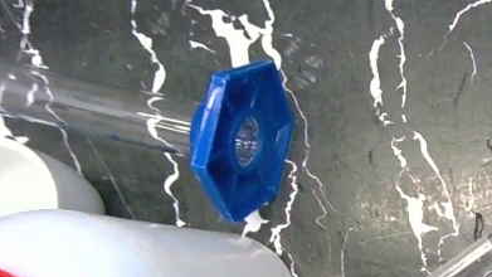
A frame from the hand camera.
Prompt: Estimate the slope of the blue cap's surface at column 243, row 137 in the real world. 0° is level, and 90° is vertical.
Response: 85°

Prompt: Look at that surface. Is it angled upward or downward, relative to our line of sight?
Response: down

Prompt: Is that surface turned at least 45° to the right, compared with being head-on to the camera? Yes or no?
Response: yes

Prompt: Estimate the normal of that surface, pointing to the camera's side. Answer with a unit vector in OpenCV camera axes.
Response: [0.85, 0.16, -0.49]

